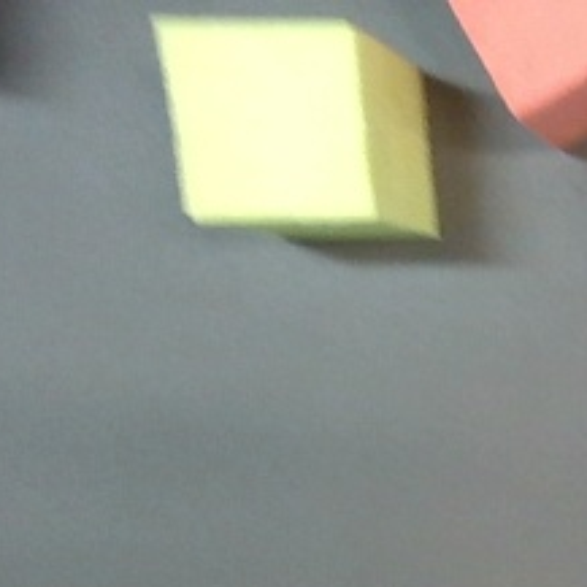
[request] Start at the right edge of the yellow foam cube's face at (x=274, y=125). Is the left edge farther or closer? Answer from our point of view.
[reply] Farther
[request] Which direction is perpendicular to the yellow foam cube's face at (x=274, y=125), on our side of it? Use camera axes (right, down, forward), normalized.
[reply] [-0.45, -0.02, -0.89]
